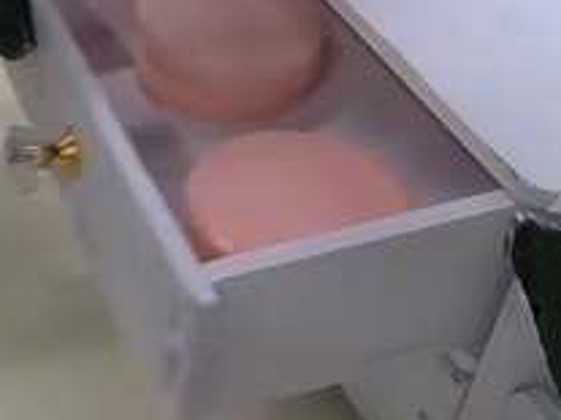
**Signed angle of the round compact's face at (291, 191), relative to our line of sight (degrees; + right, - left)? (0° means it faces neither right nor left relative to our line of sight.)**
7

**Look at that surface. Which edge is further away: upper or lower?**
the upper edge

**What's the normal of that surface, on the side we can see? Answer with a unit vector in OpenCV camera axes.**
x=0.08, y=-0.74, z=-0.66

